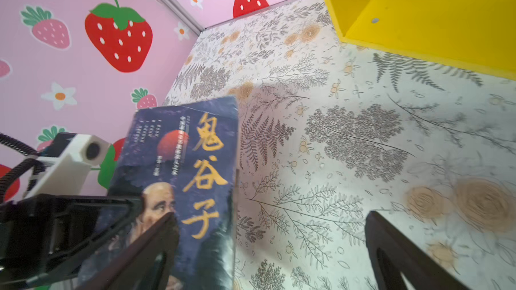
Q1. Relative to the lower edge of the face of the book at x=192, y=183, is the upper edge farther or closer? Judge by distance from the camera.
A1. Farther.

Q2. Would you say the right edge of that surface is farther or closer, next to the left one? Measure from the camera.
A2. Closer.

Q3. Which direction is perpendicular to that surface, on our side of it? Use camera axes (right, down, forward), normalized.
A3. (-0.16, -0.31, -0.94)

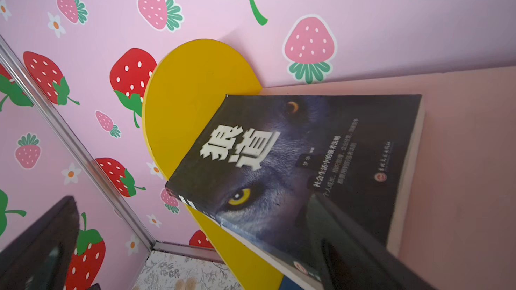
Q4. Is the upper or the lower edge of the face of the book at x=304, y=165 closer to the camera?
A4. The lower edge.

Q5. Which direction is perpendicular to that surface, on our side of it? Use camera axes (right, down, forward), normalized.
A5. (-0.43, -0.67, -0.60)

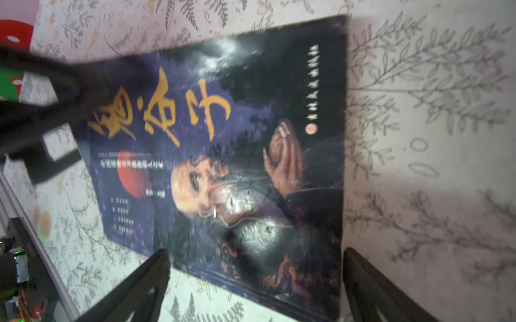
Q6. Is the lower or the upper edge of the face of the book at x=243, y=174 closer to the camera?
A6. The upper edge.

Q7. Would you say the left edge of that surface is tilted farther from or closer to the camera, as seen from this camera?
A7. Farther.

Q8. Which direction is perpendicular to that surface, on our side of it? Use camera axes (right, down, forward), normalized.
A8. (-0.36, 0.08, -0.93)

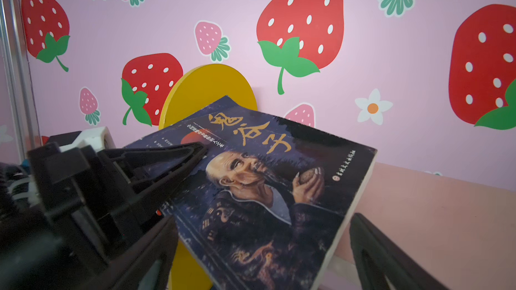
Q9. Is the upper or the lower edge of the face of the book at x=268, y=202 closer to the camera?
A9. The lower edge.

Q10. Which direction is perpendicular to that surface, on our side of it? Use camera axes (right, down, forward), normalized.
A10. (-0.13, -0.76, -0.64)

